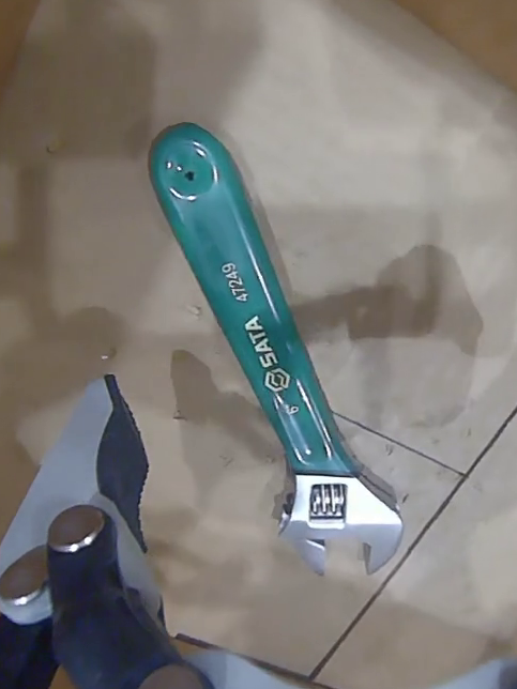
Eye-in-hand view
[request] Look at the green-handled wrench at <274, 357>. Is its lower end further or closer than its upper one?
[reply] Further
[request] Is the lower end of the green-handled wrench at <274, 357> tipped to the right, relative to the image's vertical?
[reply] Yes
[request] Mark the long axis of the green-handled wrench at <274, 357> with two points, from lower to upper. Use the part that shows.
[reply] <366, 575> and <176, 124>
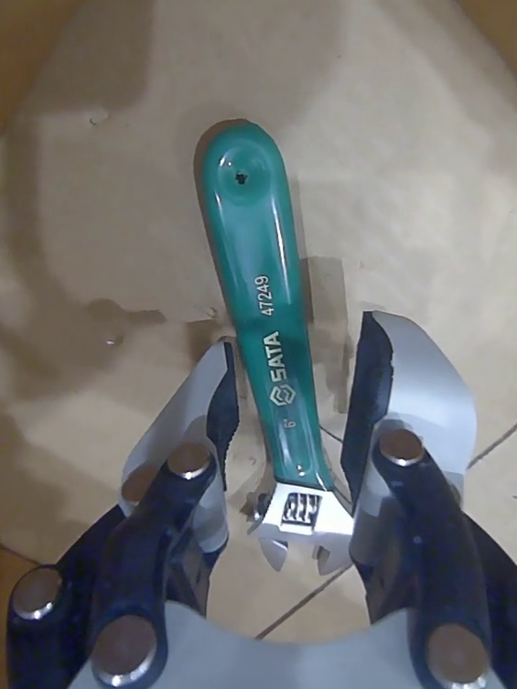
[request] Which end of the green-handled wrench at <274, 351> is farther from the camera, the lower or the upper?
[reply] Lower
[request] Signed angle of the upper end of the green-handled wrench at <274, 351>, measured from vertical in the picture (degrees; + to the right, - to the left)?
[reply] -11
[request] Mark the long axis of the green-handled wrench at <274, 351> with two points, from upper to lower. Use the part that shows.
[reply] <228, 124> and <318, 574>
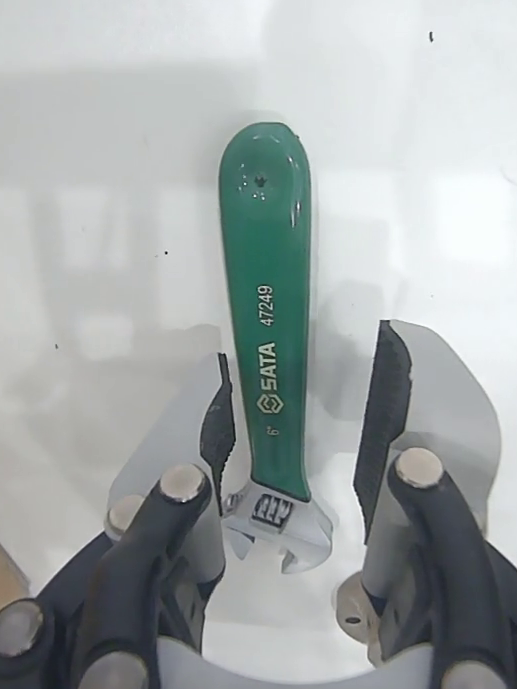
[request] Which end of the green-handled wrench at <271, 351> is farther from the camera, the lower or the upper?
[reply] Lower
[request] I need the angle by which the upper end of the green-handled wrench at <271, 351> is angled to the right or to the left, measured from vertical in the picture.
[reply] Left by 2°
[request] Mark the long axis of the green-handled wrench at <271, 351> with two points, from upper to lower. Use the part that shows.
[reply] <262, 123> and <279, 573>
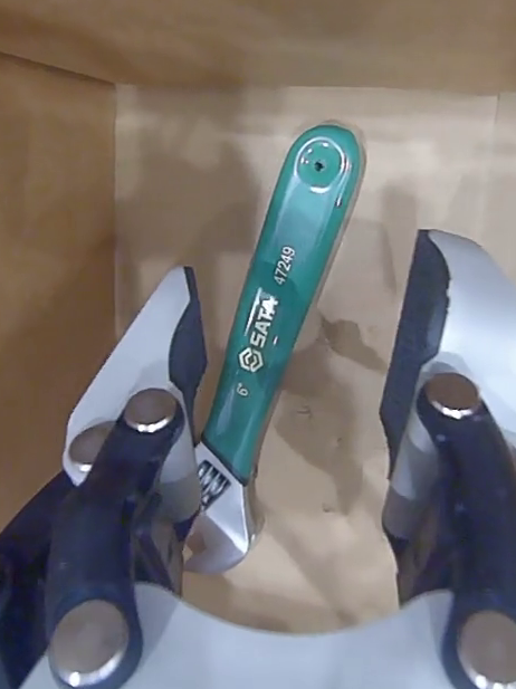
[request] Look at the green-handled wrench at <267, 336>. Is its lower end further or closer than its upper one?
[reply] Further
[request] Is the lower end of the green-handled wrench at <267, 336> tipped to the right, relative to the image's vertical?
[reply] No
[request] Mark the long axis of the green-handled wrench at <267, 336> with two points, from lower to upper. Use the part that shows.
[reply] <194, 570> and <333, 122>
